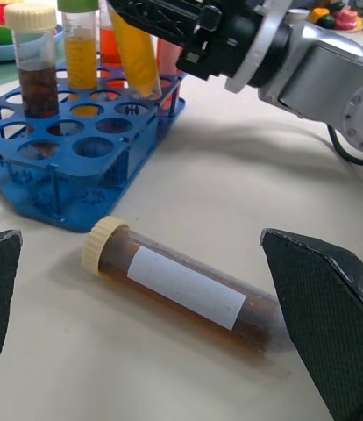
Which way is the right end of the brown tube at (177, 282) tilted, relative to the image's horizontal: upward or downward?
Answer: down
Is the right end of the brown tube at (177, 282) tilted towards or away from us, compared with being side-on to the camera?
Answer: towards
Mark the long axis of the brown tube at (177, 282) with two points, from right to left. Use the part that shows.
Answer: (278, 334) and (89, 236)
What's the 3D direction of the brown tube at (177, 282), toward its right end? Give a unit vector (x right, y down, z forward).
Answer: [0.89, 0.39, -0.25]
